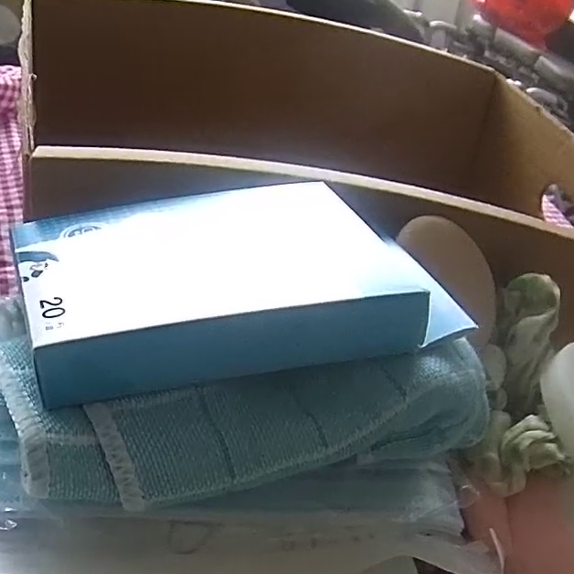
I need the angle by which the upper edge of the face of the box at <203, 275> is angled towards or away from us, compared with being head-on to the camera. 58 degrees away from us
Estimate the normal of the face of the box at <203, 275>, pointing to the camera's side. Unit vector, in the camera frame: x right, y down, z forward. (0.06, -0.84, -0.54)
